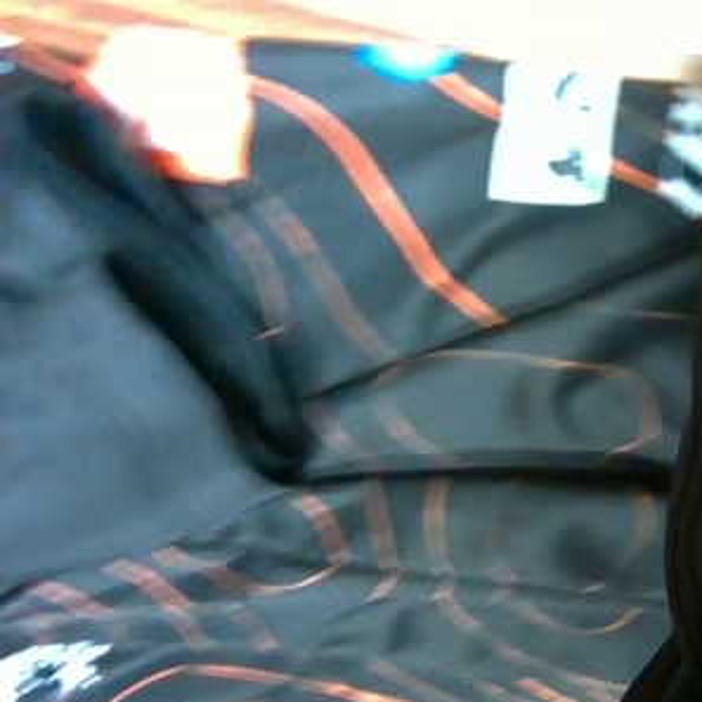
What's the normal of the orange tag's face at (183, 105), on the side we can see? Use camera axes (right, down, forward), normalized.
[-0.39, 0.24, -0.89]
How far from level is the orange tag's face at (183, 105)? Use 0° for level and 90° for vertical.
1°
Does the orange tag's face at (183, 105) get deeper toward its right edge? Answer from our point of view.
No
